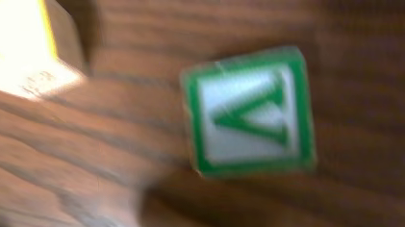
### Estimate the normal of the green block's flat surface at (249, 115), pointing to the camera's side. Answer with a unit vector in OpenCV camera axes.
x=-0.02, y=-0.13, z=-0.99

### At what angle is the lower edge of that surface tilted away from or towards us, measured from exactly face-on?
Towards us by 7 degrees.

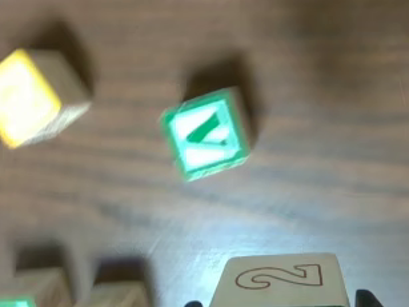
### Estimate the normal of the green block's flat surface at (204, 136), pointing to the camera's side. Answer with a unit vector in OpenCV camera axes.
x=-0.21, y=0.19, z=-0.96

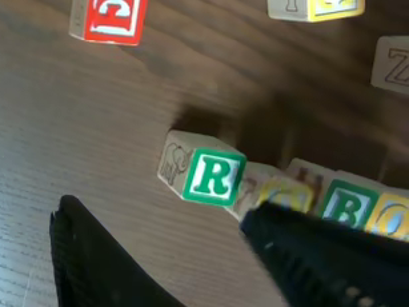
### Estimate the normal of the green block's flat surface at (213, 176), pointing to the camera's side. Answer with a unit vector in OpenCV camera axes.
x=0.48, y=0.33, z=-0.81

